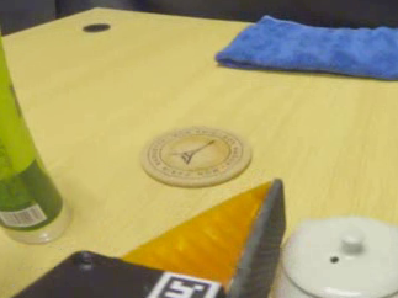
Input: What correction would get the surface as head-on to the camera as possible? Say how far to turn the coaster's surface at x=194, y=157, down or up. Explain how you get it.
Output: Normal (right, down, forward): x=-0.13, y=-0.81, z=-0.58
Result: turn it 53 degrees down
